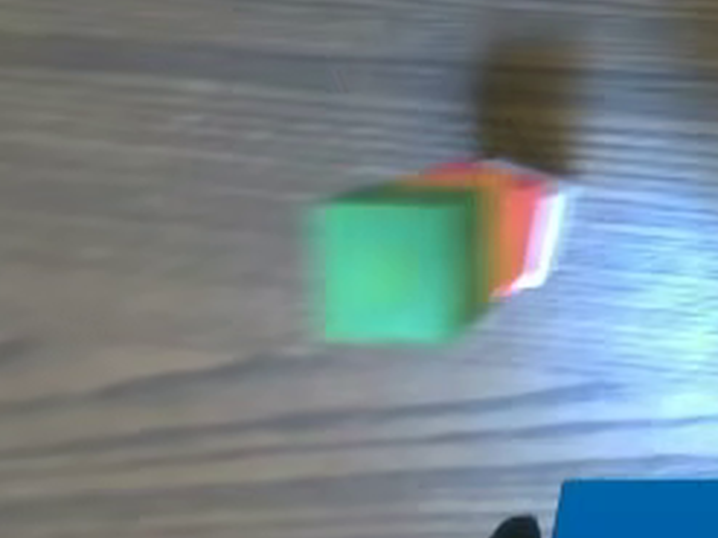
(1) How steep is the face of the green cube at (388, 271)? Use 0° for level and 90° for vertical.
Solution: 4°
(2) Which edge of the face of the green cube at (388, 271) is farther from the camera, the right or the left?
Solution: left
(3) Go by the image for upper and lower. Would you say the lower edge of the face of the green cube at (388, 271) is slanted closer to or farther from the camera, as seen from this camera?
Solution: farther
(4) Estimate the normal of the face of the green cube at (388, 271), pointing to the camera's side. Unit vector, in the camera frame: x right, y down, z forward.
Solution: (-0.35, 0.16, -0.92)
